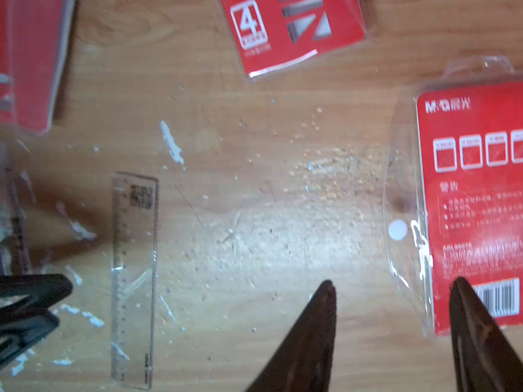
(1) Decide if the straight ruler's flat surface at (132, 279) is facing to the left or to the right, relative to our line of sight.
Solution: Left.
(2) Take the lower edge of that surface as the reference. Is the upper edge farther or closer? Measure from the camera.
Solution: Closer.
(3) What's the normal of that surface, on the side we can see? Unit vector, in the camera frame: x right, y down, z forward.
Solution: x=-0.40, y=0.36, z=-0.84
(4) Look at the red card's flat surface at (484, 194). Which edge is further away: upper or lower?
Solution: Lower.
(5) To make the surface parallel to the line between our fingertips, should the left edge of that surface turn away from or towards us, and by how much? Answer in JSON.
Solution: {"turn": "away", "degrees": 3}
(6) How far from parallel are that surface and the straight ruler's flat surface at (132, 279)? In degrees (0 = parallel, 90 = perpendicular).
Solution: 3°.
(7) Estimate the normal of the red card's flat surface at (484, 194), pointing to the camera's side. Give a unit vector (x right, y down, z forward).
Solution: x=-0.36, y=0.35, z=-0.86
